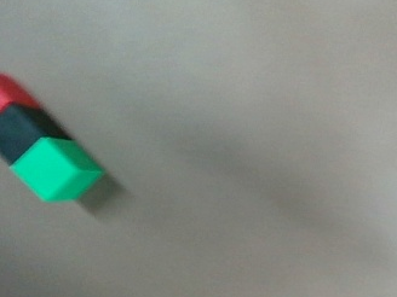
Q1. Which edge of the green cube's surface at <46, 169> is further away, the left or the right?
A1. The left edge

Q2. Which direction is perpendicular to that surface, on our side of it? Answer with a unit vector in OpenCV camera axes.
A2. [-0.31, -0.10, -0.94]

